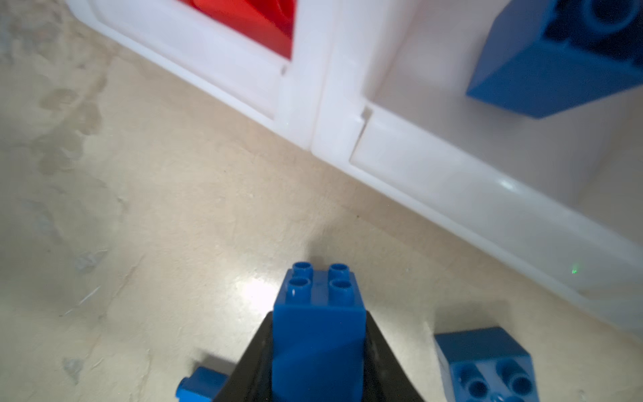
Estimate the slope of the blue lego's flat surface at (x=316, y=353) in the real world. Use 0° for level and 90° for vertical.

8 degrees.

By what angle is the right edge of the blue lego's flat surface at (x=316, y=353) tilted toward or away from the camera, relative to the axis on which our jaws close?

2 degrees toward the camera.

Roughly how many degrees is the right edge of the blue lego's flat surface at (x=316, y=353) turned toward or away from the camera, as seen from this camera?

2 degrees toward the camera.

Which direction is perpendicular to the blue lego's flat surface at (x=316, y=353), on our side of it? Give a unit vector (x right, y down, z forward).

[-0.01, 0.01, -1.00]

